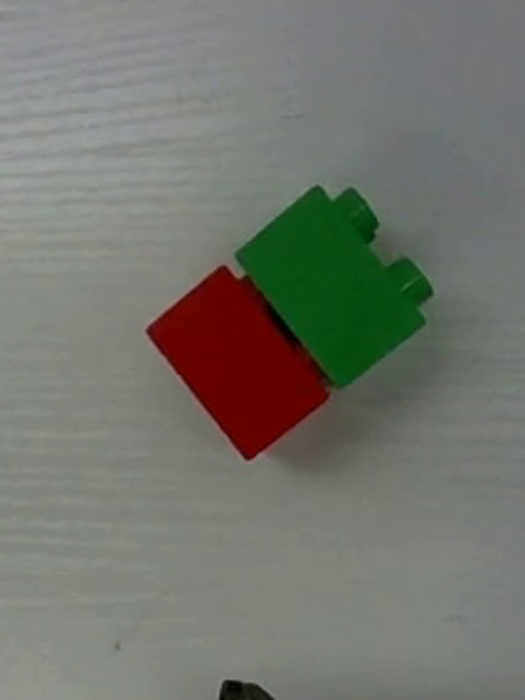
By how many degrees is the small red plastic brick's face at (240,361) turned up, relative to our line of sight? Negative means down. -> 1
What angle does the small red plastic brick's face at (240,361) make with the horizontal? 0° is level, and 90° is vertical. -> 1°
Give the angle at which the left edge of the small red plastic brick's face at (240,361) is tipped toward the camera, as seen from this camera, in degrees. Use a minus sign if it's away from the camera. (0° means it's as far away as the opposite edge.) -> -6
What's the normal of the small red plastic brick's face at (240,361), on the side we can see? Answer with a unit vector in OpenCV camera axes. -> x=-0.07, y=-0.03, z=-1.00
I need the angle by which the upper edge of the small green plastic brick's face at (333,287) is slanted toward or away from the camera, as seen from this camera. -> 6° away
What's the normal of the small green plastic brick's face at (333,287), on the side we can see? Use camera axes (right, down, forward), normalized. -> x=-0.06, y=-0.04, z=-1.00
